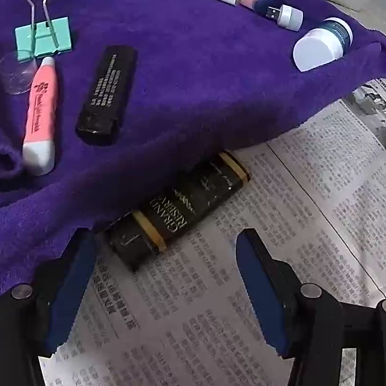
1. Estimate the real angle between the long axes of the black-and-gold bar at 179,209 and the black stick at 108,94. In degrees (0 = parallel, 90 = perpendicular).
45°
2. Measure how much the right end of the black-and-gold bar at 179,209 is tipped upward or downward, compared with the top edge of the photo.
37° up
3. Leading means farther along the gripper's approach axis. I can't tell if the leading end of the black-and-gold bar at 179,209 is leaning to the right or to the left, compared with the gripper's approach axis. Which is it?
right
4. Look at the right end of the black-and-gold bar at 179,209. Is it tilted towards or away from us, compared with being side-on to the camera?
away
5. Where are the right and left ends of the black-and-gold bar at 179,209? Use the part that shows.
240,161 and 116,255
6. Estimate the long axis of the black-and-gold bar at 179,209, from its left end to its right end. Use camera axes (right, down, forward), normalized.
x=0.72, y=-0.56, z=0.41
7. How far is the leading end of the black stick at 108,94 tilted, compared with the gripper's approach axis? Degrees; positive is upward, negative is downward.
41
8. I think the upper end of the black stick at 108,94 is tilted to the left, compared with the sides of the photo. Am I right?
no
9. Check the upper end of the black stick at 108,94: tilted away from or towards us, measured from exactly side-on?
away
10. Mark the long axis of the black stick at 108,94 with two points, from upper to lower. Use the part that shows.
125,44 and 93,145
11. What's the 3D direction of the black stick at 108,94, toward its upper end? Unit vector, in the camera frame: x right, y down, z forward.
x=0.04, y=-0.89, z=0.46
